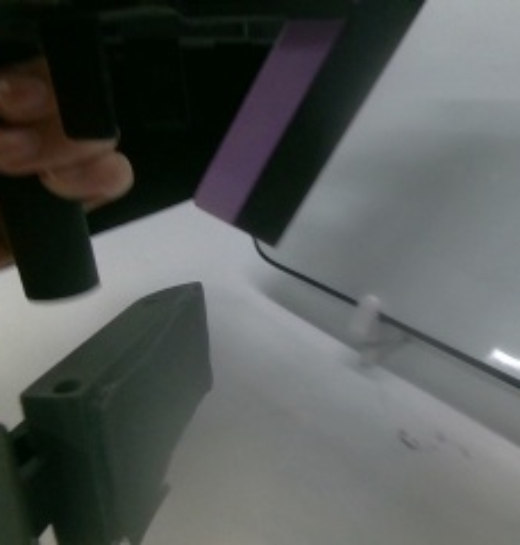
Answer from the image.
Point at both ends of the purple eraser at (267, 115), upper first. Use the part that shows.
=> (326, 10) and (212, 213)
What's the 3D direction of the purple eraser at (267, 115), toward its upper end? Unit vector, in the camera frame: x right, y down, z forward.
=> x=0.47, y=-0.79, z=-0.39
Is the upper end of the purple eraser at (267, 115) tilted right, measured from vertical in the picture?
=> Yes.
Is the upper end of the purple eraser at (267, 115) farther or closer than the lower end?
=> Closer.
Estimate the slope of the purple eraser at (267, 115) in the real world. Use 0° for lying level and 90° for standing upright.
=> 47°.
